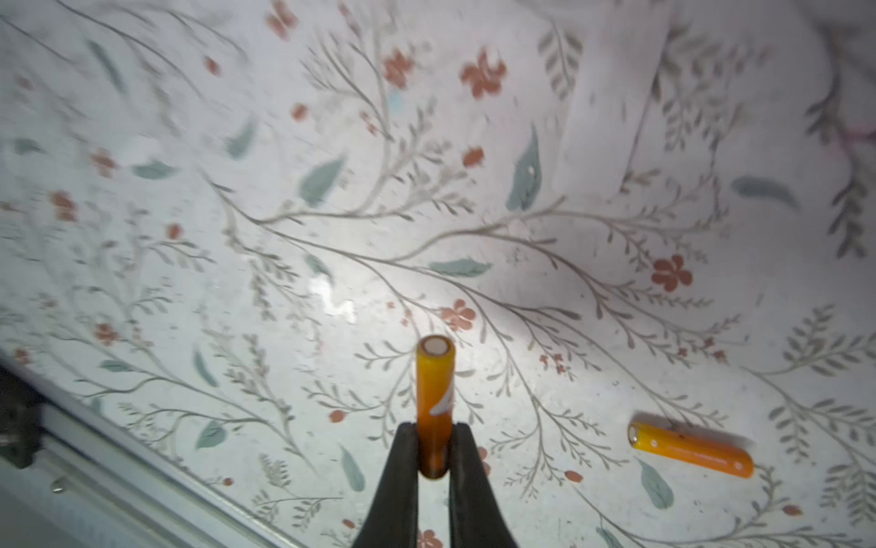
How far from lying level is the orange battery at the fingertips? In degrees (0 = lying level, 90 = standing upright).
10 degrees.

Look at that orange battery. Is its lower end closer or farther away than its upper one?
Farther away.

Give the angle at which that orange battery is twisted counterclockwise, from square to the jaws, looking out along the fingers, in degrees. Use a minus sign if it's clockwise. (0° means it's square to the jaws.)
-1

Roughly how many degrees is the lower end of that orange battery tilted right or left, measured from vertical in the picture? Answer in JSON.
{"direction": "left", "degrees": 1}

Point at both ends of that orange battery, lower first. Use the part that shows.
<434, 479> and <437, 335>

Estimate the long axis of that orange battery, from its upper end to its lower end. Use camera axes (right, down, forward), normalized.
x=-0.02, y=0.91, z=0.41

